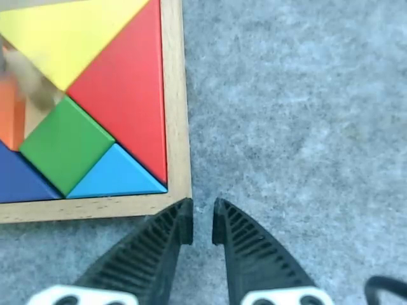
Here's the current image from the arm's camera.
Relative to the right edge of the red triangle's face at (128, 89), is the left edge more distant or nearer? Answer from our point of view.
more distant
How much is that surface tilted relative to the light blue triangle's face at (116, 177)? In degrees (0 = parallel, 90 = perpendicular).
4 deg
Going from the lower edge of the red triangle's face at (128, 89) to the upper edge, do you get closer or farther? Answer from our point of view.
farther
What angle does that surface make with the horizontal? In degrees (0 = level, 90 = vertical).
0 deg
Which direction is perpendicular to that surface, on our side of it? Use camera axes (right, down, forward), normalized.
[-0.12, -0.13, -0.98]
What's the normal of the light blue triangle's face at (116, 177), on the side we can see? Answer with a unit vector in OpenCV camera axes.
[-0.10, -0.06, -0.99]
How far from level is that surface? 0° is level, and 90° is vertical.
4 deg
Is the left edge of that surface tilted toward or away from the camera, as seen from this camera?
away from the camera
